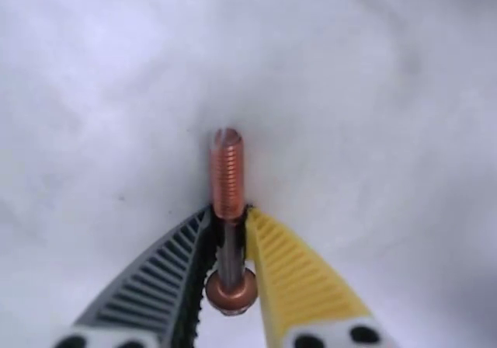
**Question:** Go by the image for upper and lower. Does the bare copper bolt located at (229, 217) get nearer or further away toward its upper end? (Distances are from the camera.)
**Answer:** nearer

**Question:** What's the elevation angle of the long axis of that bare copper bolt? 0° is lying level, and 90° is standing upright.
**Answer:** 8 degrees

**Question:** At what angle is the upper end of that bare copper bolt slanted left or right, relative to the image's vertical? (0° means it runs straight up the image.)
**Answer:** left by 2 degrees

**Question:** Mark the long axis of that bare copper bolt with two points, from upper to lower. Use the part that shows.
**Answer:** (226, 128) and (232, 315)

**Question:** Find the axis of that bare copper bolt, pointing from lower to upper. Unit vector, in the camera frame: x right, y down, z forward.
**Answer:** (0.00, -0.86, -0.51)

